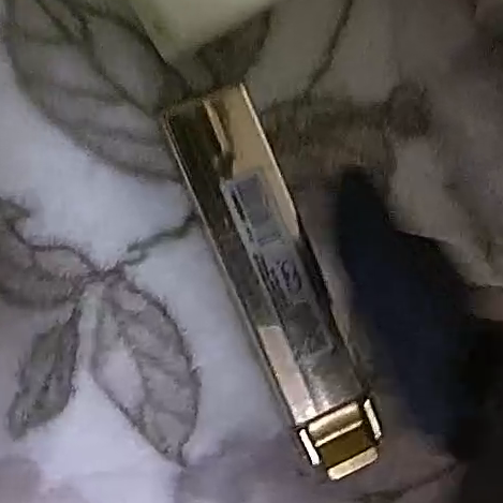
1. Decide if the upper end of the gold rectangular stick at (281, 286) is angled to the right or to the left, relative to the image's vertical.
to the left
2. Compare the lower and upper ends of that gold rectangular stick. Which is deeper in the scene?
the lower end
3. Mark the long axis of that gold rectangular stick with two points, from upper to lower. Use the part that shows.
(204, 95) and (354, 475)
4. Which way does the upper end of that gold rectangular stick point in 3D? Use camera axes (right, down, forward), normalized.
[-0.36, -0.89, -0.27]
